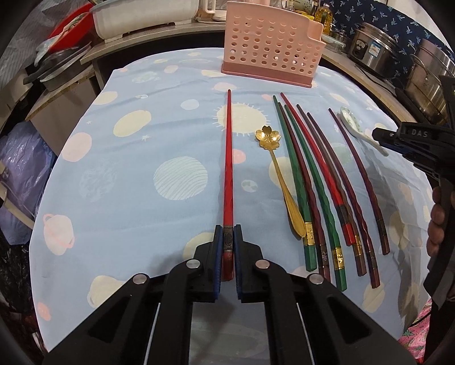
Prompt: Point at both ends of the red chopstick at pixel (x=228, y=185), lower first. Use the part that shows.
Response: (x=228, y=280) and (x=229, y=89)

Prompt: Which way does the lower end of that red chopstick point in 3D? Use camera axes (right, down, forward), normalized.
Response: x=-0.01, y=0.83, z=-0.56

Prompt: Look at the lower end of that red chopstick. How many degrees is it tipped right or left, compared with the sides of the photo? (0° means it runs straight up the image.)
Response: 0°

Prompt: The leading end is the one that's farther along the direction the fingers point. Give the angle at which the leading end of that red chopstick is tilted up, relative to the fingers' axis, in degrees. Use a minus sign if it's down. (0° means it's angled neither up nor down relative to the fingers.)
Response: 41

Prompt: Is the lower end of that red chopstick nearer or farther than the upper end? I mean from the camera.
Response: nearer

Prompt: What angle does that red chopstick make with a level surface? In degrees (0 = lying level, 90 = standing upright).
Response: 2°

